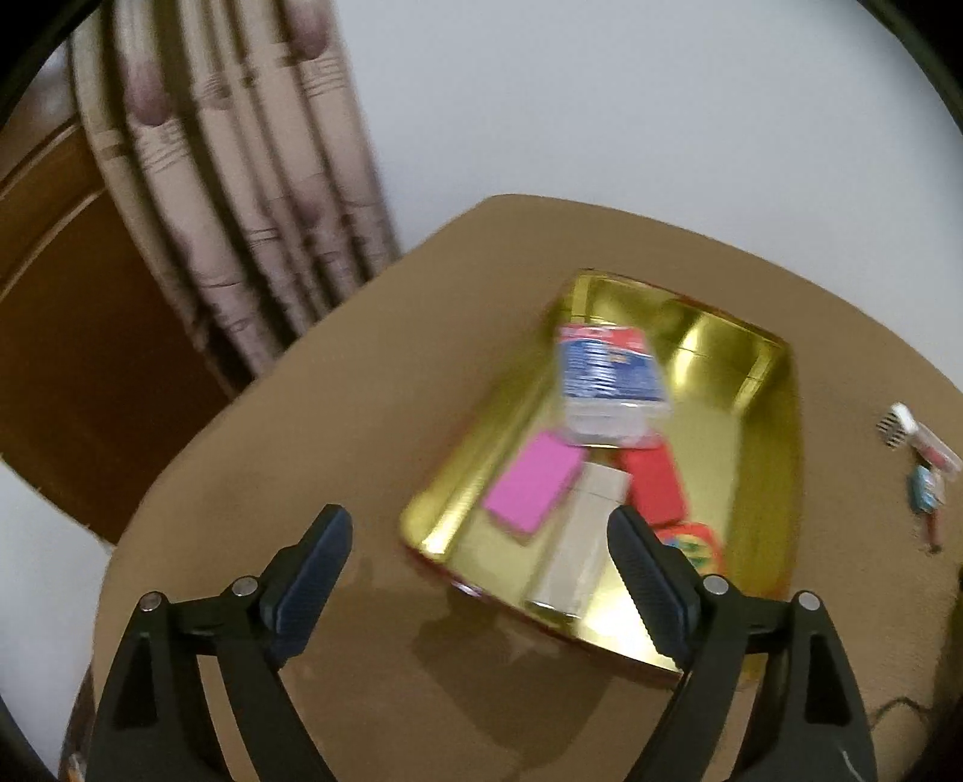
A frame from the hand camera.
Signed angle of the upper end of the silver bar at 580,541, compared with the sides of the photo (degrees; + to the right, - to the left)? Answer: 17
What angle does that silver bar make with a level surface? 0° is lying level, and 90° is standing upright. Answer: 2 degrees
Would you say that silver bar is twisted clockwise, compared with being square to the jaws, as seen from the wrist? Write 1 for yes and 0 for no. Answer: 1
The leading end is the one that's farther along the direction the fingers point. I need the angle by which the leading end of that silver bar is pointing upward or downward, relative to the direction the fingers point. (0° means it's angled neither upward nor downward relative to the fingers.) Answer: upward by 41 degrees
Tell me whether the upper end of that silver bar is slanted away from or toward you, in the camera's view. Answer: away from me
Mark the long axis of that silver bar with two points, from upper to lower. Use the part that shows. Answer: 602,464 and 555,615
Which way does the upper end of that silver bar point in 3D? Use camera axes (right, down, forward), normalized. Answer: x=0.37, y=-0.75, z=0.55
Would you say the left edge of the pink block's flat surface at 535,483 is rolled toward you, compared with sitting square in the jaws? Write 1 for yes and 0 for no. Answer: 0
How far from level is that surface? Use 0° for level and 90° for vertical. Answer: 3 degrees
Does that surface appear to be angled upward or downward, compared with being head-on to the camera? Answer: upward
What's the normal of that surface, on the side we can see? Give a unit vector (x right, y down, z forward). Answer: x=-0.13, y=-0.63, z=-0.76
